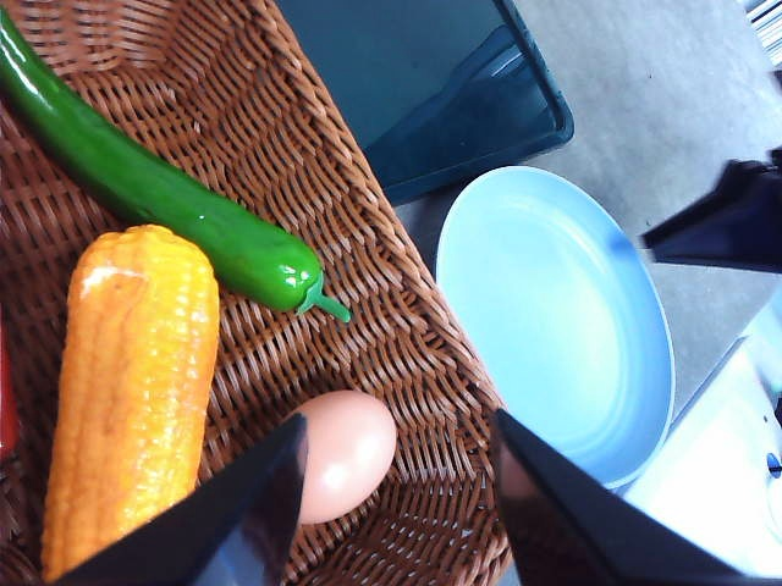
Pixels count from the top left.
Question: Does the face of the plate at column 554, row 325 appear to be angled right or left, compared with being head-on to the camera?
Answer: Right.

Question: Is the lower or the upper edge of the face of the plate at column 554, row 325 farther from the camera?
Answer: The upper edge.

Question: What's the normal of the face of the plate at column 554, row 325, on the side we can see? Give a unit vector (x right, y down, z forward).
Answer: x=0.51, y=-0.31, z=-0.80

